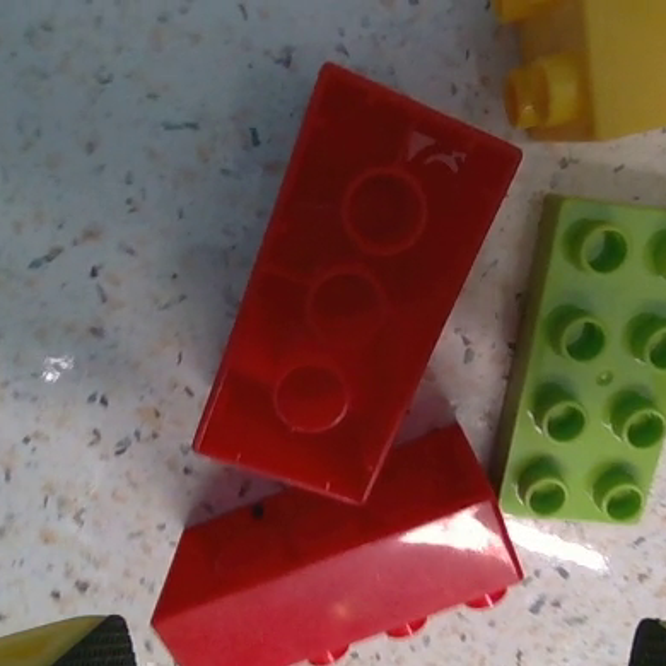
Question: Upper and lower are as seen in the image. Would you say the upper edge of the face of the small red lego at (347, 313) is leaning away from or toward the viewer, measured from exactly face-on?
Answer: Toward the viewer

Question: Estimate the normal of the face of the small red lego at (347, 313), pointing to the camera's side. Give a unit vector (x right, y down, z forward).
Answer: [0.03, 0.27, -0.96]

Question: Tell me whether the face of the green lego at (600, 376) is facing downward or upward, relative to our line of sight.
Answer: Downward

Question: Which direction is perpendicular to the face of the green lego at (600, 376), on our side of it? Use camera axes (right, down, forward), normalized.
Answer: [-0.02, 0.24, -0.97]

